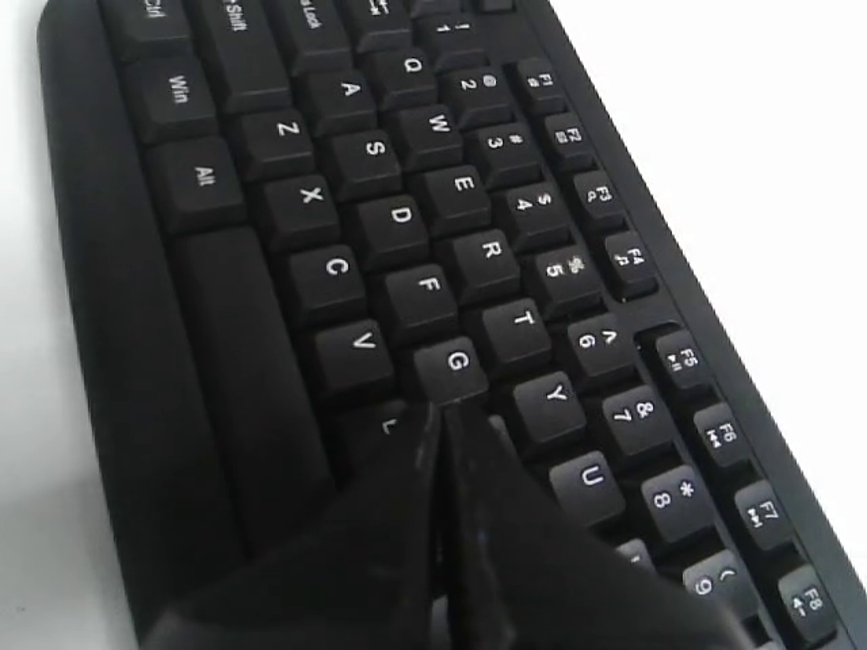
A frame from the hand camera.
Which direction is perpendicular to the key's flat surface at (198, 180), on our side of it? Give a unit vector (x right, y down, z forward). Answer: (0.22, -0.36, -0.91)
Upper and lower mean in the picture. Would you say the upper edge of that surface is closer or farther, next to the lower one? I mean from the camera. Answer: Farther
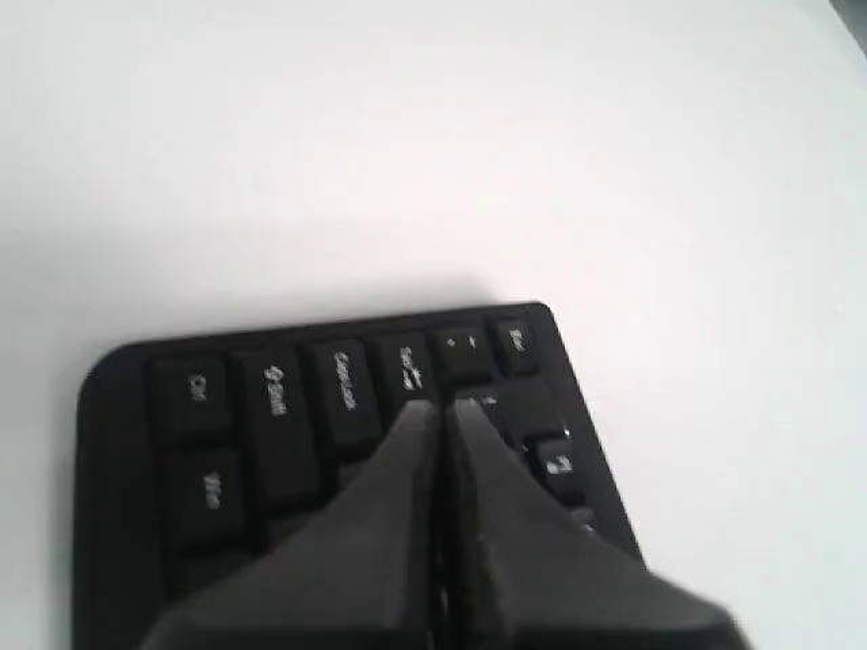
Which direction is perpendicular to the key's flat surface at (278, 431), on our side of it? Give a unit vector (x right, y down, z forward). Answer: (0.35, -0.43, -0.83)
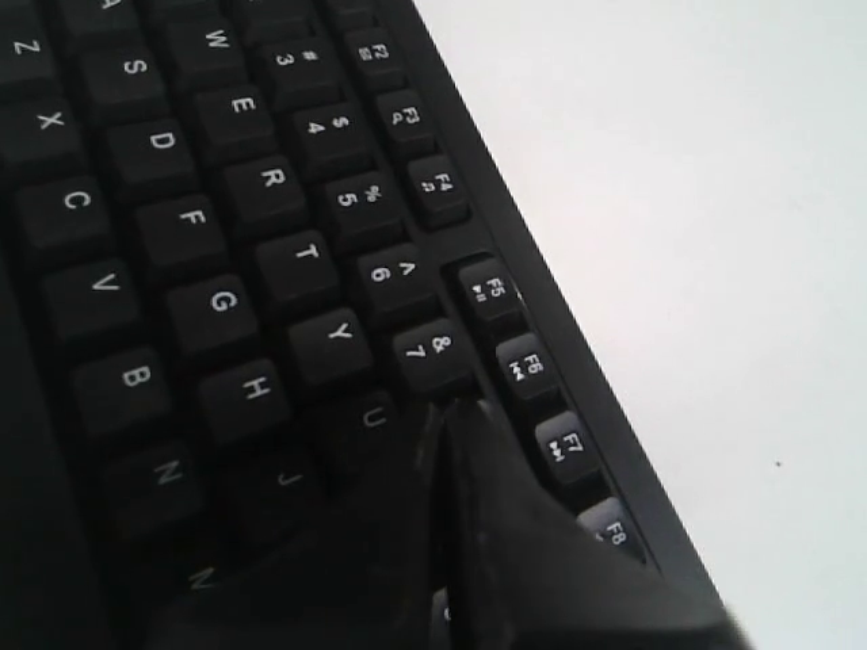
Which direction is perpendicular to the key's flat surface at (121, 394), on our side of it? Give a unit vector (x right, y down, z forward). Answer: (0.30, -0.28, -0.91)
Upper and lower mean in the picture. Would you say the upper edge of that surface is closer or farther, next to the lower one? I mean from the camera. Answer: Farther
